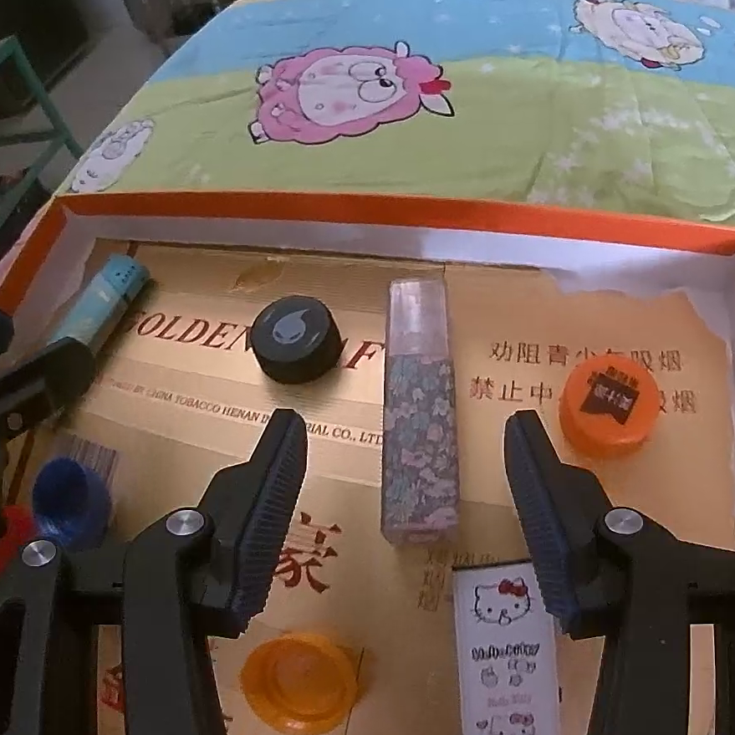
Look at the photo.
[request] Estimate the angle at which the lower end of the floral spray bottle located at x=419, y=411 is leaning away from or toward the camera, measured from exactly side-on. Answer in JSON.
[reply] {"direction": "toward", "degrees": 28}
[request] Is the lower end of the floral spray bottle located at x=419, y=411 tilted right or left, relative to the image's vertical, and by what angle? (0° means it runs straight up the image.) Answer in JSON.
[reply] {"direction": "right", "degrees": 1}
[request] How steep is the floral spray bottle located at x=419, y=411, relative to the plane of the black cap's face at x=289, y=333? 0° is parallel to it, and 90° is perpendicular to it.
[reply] 3°
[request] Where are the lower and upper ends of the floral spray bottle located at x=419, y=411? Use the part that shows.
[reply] x=421, y=544 and x=417, y=278
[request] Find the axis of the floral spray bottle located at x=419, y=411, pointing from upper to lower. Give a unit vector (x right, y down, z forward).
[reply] [-0.04, 0.86, -0.51]
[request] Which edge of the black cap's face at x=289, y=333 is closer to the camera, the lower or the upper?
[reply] Lower
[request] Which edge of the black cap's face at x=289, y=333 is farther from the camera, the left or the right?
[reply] Left
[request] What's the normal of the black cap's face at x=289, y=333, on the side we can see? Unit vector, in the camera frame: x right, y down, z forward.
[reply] [-0.16, -0.47, -0.87]
